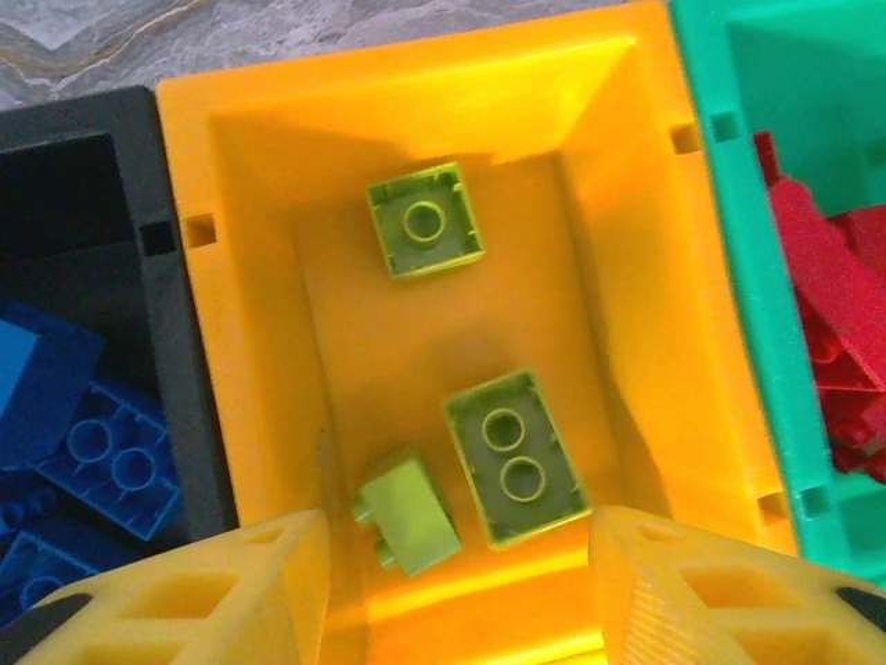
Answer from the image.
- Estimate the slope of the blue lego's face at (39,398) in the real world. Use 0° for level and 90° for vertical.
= 90 degrees.
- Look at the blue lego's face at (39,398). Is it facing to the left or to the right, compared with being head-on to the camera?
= To the right.
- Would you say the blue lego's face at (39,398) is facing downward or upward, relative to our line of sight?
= Downward.
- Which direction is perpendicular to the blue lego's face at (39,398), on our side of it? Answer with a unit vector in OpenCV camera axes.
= (0.92, 0.38, 0.02)
